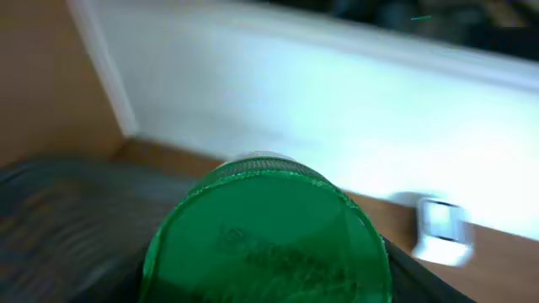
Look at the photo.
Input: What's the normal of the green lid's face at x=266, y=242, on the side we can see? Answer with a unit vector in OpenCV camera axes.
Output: x=0.13, y=-0.02, z=-0.99
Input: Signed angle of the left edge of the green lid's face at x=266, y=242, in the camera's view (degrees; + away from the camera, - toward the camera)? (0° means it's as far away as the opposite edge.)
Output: -7
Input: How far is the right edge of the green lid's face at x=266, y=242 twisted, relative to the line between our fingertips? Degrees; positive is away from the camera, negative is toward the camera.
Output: 7
